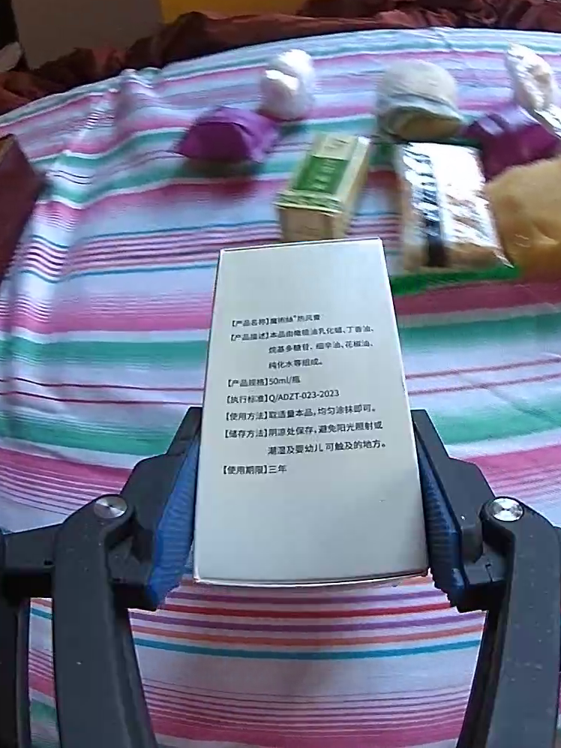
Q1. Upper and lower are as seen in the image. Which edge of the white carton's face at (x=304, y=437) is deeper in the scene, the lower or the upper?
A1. Upper.

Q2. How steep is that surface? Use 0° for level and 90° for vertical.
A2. 2°.

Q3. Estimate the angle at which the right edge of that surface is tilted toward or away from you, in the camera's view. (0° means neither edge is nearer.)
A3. Toward by 5°.

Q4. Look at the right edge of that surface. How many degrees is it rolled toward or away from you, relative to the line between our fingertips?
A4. Toward by 5°.

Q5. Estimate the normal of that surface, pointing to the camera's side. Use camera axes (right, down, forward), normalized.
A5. x=-0.13, y=-0.48, z=-0.87

